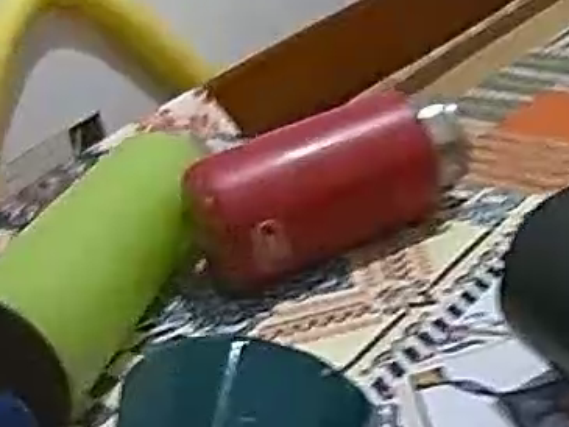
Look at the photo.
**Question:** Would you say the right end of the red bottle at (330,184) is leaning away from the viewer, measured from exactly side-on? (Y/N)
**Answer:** Y

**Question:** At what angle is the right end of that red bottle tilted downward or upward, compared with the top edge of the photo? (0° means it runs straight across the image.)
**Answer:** 24 deg upward

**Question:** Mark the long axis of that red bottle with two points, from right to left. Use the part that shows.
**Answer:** (461,128) and (200,243)

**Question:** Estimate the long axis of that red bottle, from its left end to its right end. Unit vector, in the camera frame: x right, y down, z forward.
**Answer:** (0.89, -0.39, 0.23)

